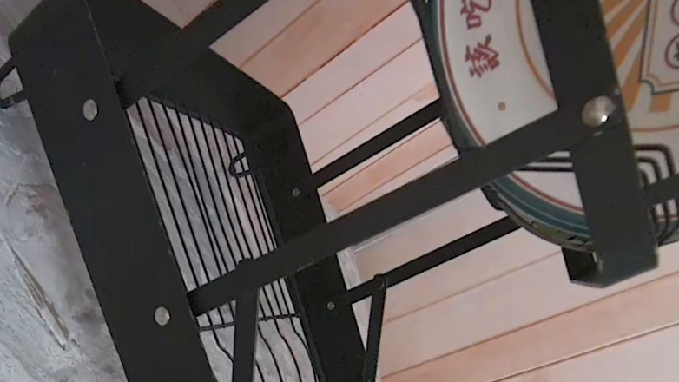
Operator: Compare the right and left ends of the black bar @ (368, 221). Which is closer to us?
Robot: right
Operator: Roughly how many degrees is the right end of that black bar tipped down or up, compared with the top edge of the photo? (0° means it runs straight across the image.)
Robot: up by 25°
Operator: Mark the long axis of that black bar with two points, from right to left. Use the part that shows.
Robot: (594, 115) and (190, 305)
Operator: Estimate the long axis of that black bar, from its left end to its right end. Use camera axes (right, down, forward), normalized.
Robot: (0.90, -0.37, -0.24)
